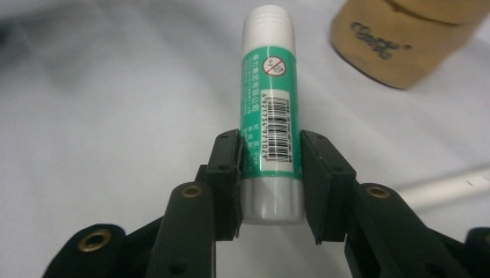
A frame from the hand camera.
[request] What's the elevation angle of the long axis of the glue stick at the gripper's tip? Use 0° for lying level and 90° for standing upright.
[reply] 4 deg.
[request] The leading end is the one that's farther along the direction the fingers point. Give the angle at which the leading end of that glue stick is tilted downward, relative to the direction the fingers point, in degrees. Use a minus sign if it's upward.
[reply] -51
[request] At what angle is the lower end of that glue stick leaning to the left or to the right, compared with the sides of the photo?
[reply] 2 deg right.
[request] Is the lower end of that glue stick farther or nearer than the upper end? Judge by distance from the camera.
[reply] Nearer.
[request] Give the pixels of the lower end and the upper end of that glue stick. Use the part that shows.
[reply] (272, 224) and (266, 6)
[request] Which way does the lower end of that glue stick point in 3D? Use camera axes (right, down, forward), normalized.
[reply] (-0.01, 0.93, -0.36)
